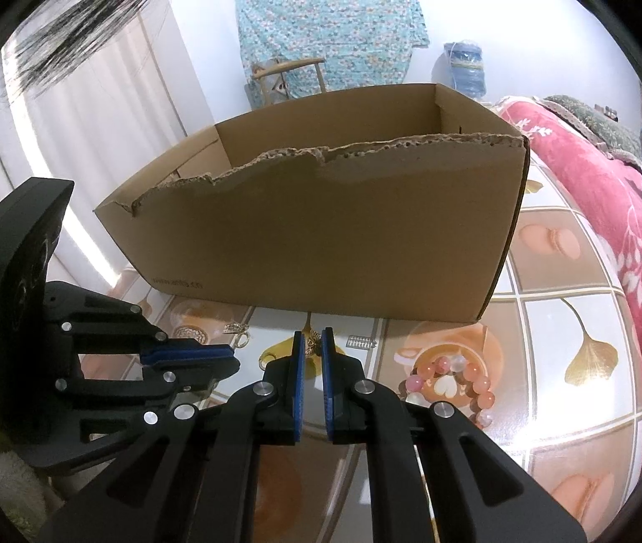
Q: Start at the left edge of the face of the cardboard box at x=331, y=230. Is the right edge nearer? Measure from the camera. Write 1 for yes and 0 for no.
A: 1
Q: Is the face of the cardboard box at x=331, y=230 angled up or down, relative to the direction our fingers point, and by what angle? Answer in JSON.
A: {"direction": "down", "degrees": 36}
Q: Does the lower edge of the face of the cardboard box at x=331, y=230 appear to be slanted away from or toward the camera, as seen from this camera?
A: away
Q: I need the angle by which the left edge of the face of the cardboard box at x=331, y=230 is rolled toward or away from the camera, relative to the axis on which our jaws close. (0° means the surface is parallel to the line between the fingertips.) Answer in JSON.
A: {"direction": "away", "degrees": 15}
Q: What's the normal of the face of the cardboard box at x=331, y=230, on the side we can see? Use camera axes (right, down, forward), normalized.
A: [-0.24, 0.74, -0.63]
